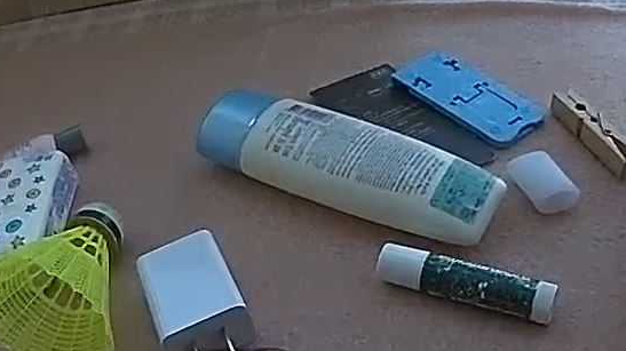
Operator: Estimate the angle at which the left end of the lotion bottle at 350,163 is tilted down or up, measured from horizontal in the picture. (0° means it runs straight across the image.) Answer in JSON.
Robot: {"direction": "up", "degrees": 20}
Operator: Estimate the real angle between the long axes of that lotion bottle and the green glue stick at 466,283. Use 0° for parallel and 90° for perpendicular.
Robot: 7°.
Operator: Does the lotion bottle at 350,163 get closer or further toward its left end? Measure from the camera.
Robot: Further.
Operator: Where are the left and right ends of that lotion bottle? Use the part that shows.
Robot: 202,112 and 496,218
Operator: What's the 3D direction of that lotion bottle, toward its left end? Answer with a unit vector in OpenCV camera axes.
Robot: x=-0.84, y=-0.32, z=0.45
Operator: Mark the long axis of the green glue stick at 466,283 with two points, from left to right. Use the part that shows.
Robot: 377,259 and 554,308
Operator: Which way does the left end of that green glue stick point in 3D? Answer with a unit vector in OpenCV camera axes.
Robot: x=-0.88, y=-0.20, z=0.42
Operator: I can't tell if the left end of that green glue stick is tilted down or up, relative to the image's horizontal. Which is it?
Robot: Up.
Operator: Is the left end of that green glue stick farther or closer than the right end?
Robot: Farther.
